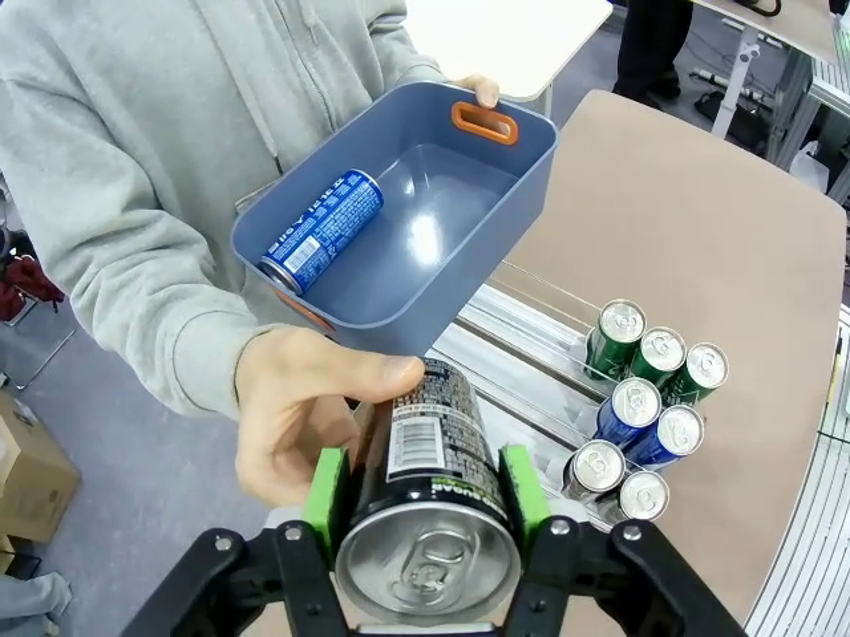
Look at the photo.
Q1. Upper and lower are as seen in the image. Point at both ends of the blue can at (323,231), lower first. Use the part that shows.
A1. (276,284) and (372,179)

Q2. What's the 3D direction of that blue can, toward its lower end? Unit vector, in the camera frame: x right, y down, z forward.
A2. x=-0.54, y=0.75, z=-0.37

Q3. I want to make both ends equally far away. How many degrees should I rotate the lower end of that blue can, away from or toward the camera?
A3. Turn it 23 deg away from the camera.

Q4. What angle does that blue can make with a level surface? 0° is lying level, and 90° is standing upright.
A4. 2 deg.

